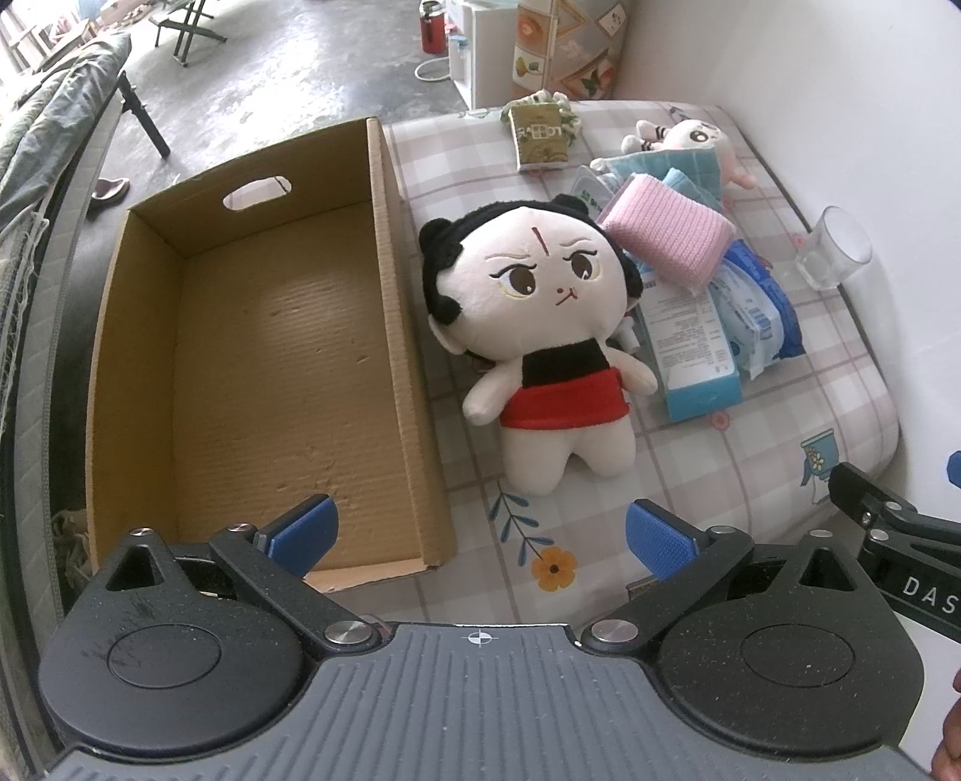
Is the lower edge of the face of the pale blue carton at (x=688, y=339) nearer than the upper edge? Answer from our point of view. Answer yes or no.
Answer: Yes.
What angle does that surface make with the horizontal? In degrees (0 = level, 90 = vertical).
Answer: 19°.
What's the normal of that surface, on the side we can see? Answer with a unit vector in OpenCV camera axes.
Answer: x=-0.32, y=-0.13, z=-0.94
